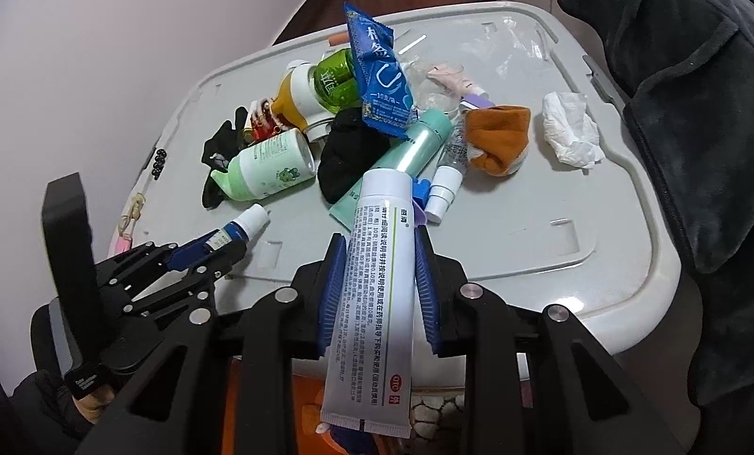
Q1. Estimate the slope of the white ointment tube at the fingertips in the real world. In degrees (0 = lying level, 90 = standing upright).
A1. 5°.

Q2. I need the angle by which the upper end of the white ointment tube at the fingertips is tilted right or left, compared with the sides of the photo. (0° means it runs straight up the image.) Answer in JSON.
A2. {"direction": "right", "degrees": 5}

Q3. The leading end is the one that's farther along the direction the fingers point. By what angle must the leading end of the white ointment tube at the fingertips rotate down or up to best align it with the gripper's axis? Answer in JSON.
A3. {"turn": "down", "degrees": 35}

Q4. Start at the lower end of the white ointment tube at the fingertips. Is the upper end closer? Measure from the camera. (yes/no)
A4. No.

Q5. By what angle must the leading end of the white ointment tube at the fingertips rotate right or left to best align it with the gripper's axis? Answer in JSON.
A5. {"turn": "left", "degrees": 5}

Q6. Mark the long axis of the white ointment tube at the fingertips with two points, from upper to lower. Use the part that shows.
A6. <387, 168> and <365, 435>

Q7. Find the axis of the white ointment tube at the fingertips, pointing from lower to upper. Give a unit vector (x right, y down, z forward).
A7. [0.08, -0.87, 0.48]

